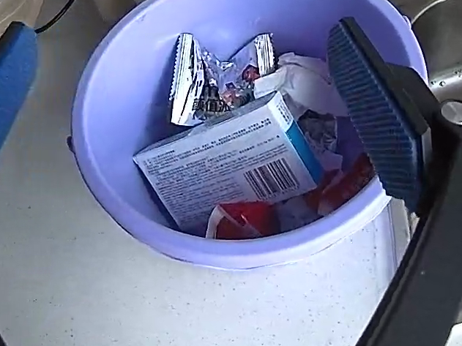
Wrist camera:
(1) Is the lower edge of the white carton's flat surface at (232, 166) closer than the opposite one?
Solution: No.
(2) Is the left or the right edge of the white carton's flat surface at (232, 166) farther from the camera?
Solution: The left edge.
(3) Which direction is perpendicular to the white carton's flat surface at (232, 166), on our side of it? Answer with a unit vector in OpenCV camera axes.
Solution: [-0.32, 0.47, -0.82]
